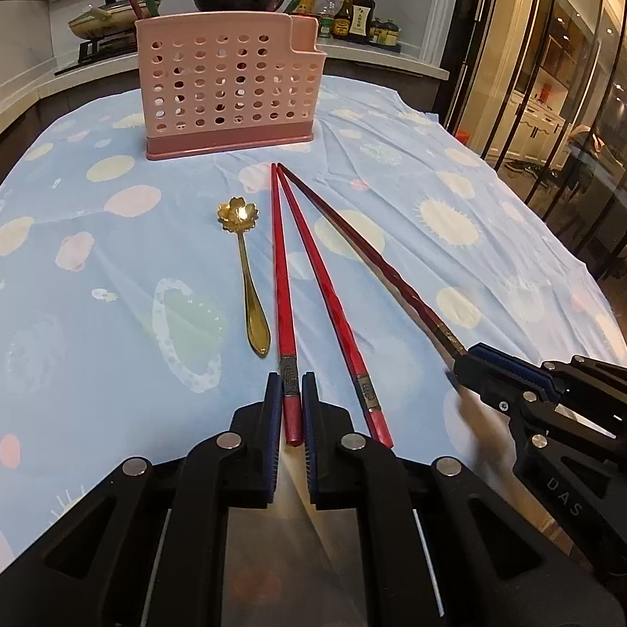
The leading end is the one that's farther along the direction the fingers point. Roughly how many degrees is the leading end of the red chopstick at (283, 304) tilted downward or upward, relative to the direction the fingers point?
35° up
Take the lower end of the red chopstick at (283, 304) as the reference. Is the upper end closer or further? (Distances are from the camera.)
further
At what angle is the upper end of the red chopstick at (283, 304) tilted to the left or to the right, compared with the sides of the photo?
5° left
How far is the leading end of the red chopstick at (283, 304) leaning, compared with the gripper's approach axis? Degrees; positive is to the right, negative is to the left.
-5
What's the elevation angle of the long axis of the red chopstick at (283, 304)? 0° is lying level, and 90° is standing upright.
3°
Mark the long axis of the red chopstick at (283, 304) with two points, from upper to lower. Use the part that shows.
(272, 163) and (295, 445)
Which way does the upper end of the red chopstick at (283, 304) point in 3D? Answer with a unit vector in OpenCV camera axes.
(-0.12, -0.80, 0.59)
